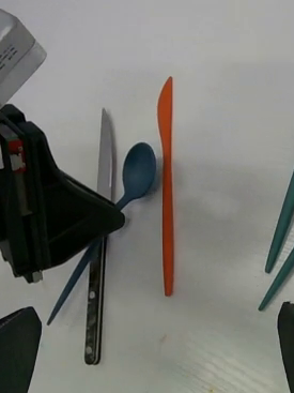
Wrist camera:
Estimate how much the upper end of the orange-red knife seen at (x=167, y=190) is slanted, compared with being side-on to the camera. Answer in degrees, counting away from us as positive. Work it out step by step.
Ends: upper (x=165, y=77); lower (x=169, y=296)
Axis, lower to upper (right, down, forward): x=0.00, y=-0.92, z=0.40
Result: 26

